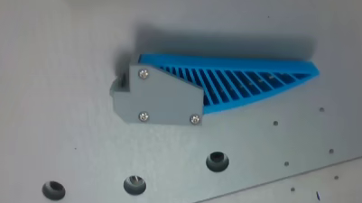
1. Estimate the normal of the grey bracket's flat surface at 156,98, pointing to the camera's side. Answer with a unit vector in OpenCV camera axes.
[0.00, 0.29, -0.96]
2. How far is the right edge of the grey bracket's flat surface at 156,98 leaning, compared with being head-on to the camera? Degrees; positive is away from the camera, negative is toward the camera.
-3
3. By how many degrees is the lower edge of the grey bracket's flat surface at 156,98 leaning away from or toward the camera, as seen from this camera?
17 degrees away
